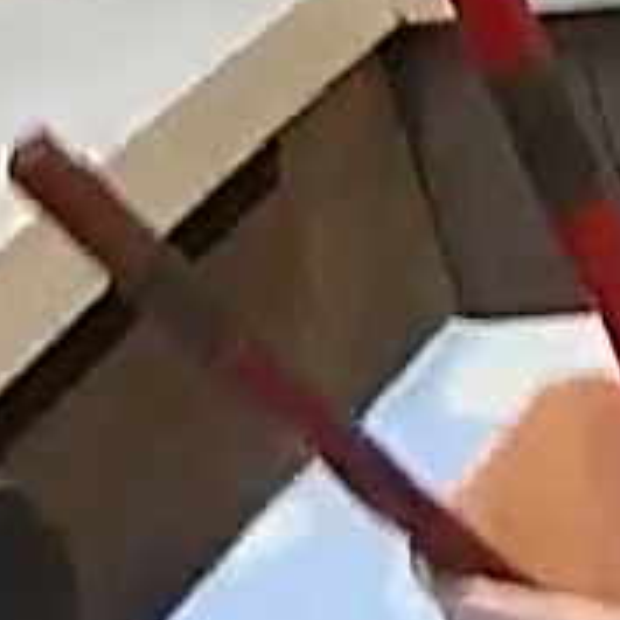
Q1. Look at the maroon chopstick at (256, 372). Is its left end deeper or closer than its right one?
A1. Closer

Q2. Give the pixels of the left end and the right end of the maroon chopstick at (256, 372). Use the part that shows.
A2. (15, 142) and (508, 593)

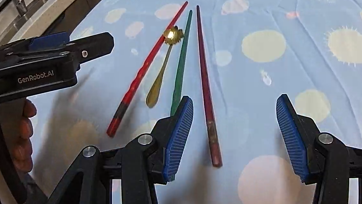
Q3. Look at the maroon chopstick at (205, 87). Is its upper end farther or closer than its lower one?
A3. Farther

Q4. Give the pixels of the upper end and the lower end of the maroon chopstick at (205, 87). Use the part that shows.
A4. (197, 5) and (217, 167)

